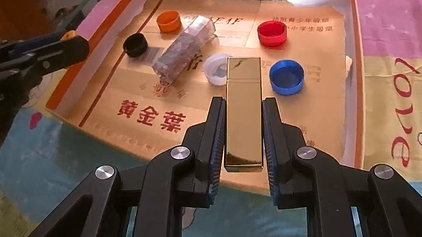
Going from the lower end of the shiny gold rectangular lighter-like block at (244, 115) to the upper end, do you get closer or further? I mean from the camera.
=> Further
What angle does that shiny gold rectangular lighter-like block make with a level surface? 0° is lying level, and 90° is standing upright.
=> 7°
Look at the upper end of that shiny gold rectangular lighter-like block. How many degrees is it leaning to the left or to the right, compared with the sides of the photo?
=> 1° right
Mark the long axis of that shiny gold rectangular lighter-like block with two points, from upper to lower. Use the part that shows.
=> (245, 57) and (243, 172)
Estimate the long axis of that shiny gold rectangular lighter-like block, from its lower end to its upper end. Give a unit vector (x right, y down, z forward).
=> x=0.09, y=-0.94, z=0.32
